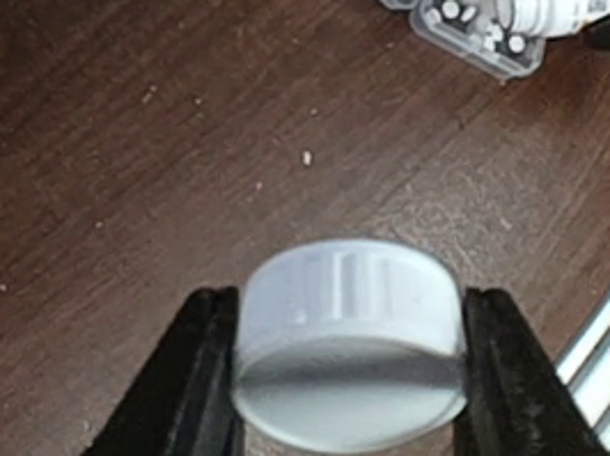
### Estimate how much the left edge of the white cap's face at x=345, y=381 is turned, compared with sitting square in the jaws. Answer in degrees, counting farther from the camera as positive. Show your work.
Normal (right, down, forward): x=-0.02, y=0.71, z=-0.71
Line between the fingertips: x=1.00, y=0.02, z=-0.05
Result: -1

